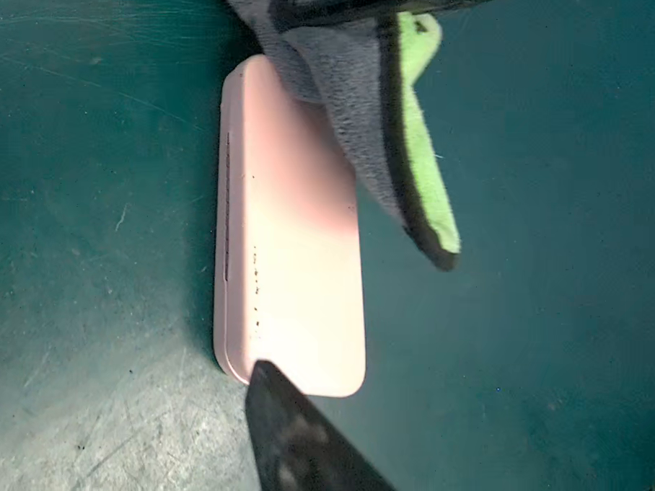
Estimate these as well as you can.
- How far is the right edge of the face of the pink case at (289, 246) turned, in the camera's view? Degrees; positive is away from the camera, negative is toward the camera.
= 37
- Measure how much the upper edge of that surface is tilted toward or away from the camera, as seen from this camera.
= toward the camera by 2°
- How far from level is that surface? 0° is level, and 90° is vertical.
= 1°
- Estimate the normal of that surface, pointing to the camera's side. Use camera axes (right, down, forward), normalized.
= x=0.65, y=0.01, z=-0.76
